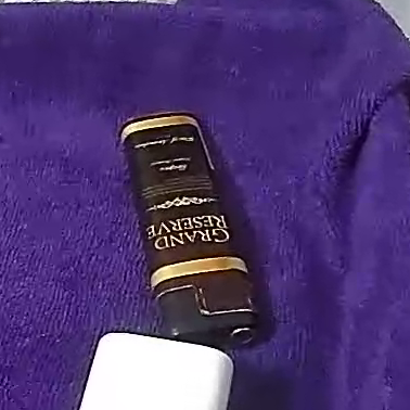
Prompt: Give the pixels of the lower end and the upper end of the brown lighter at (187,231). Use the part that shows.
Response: (215,350) and (156,113)

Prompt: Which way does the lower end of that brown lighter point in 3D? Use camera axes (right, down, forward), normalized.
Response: [0.19, 0.70, -0.69]

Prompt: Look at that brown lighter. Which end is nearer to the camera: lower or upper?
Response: Lower.

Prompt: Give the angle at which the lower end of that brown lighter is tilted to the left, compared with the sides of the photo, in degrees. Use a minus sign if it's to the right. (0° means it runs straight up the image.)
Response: -14

